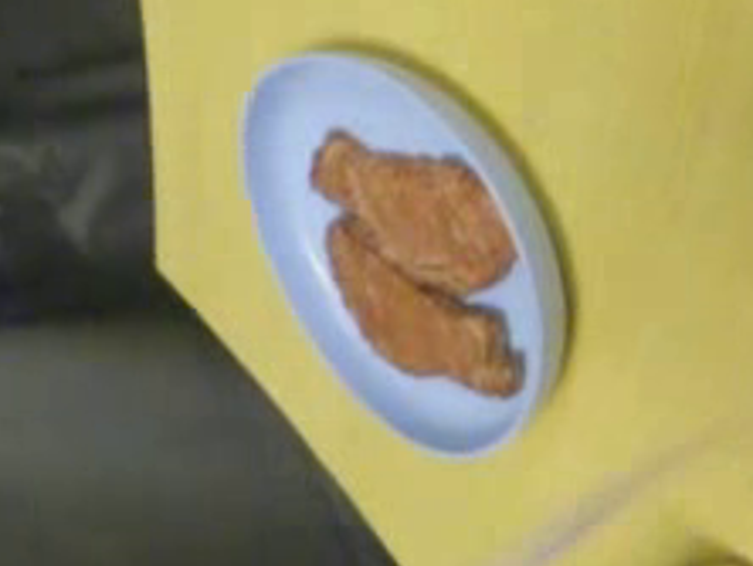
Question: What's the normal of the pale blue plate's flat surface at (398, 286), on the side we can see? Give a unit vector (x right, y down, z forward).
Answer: x=-0.80, y=0.28, z=-0.54

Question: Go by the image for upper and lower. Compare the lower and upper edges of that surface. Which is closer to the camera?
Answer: Upper.

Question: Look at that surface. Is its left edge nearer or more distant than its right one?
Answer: More distant.

